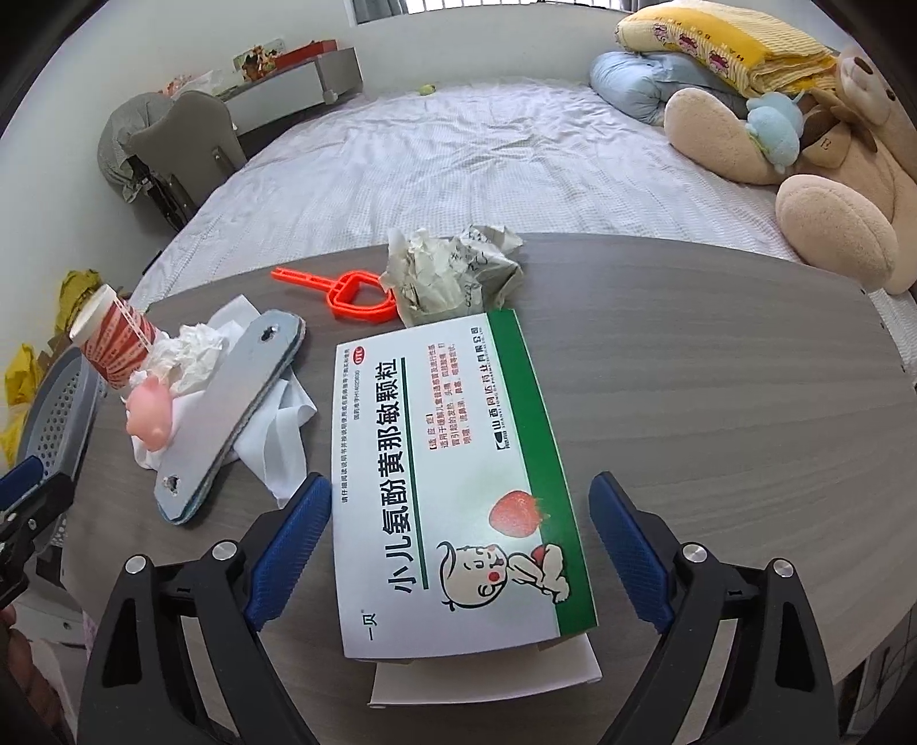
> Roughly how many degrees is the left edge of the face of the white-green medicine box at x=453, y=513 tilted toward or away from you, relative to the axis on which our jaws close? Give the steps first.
Normal (right, down, forward): x=-0.17, y=-0.60, z=-0.78
Line between the fingertips: x=1.00, y=0.00, z=0.00
Result: away by 10°
